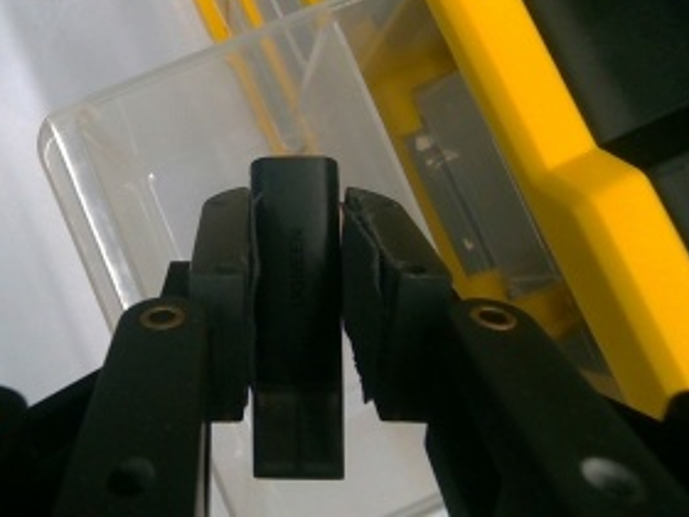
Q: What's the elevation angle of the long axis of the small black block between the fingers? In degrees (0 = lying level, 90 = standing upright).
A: 4°
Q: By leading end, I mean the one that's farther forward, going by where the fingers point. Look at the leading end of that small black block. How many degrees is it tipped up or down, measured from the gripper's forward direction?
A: 62° up
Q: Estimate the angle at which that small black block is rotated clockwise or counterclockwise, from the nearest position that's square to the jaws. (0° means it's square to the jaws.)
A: 0°
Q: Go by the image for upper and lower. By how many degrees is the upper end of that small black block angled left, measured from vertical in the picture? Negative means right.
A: 0
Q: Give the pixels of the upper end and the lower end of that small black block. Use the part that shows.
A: column 297, row 156 and column 299, row 479
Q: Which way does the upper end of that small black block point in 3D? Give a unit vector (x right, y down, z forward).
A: x=-0.01, y=-0.99, z=0.10
